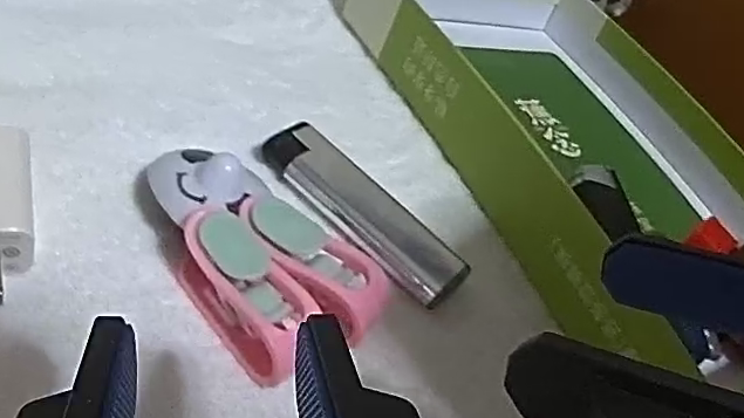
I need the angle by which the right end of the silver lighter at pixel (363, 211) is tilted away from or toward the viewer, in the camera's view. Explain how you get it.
Ends: right (450, 293); left (274, 130)
Axis, left to right (right, down, forward): [0.72, 0.65, -0.25]
Result: 15° toward

